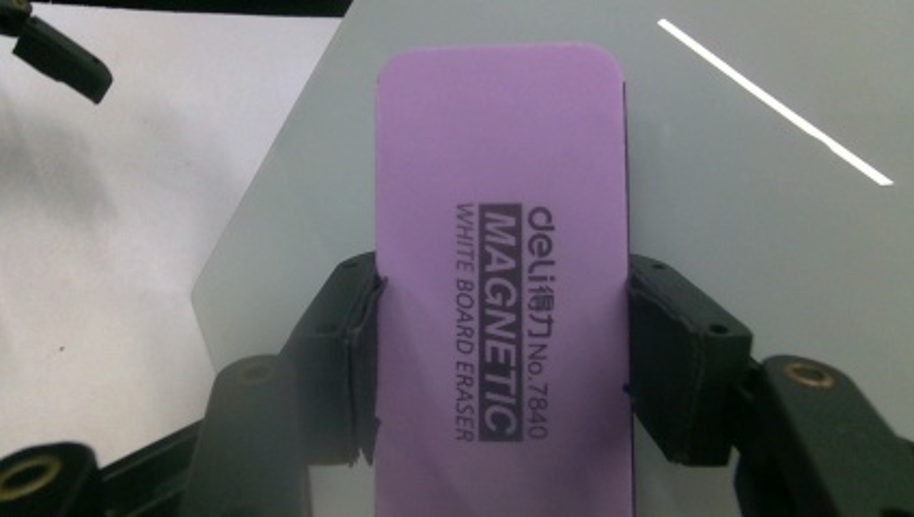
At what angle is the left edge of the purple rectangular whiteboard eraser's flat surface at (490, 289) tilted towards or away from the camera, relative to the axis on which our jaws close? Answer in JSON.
{"direction": "away", "degrees": 6}

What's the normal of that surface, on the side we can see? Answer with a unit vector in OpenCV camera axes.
(-0.10, -0.04, -0.99)

